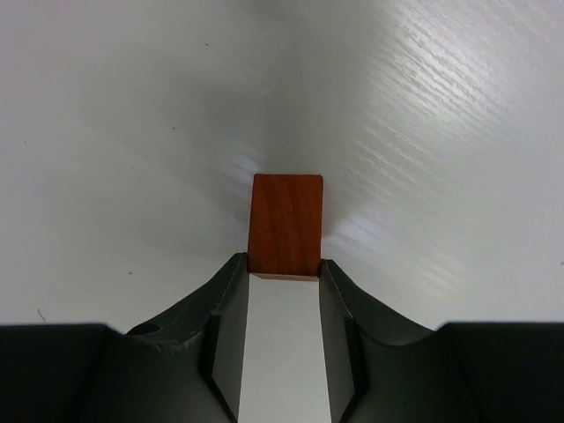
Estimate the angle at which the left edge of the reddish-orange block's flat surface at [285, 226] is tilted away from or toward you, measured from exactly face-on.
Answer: 2° away
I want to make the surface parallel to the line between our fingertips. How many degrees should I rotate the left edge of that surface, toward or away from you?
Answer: Turn it 2° toward me
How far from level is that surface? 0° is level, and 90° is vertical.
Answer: 35°
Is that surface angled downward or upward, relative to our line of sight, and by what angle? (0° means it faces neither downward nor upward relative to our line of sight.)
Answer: 2° up
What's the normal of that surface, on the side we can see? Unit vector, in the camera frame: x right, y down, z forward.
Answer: (-0.05, -0.07, -1.00)
